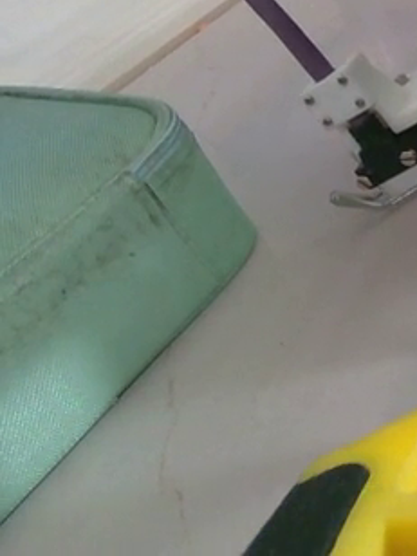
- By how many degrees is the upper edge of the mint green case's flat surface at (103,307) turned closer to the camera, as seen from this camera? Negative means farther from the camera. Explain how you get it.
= Normal (right, down, forward): x=0.61, y=0.17, z=-0.77
Result: 13
